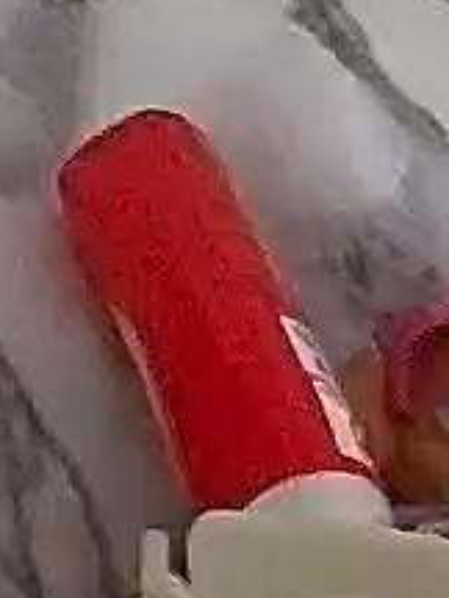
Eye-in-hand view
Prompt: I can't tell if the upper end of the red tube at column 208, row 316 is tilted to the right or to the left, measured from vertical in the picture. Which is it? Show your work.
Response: Ends: upper column 112, row 127; lower column 292, row 512
Result: left

